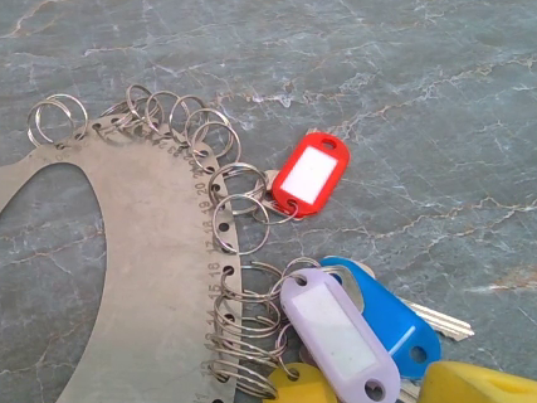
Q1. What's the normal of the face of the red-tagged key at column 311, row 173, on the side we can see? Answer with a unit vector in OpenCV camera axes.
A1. (0.18, -0.61, -0.77)

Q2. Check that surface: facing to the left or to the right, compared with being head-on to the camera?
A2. right

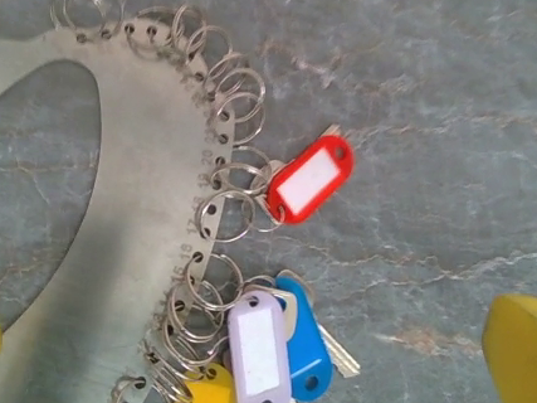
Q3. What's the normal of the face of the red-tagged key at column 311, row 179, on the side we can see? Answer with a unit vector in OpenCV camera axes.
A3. (0.42, -0.09, -0.90)

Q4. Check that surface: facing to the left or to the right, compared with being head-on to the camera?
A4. right

